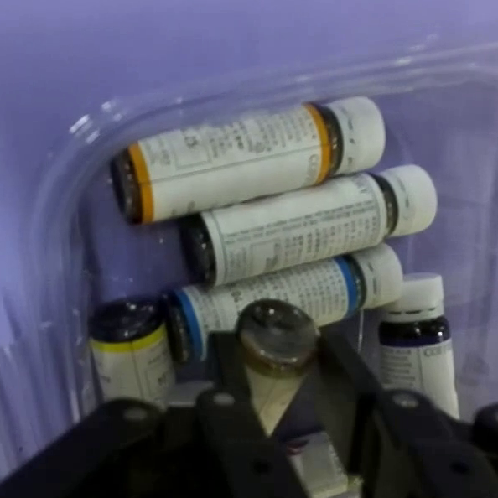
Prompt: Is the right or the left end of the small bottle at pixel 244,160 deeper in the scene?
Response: right

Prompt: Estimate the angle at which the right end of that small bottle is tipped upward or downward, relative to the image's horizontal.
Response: 13 degrees up

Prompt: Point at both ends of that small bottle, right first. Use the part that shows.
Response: 384,128 and 114,191

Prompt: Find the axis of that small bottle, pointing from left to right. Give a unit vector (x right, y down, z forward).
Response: (0.92, -0.24, 0.31)

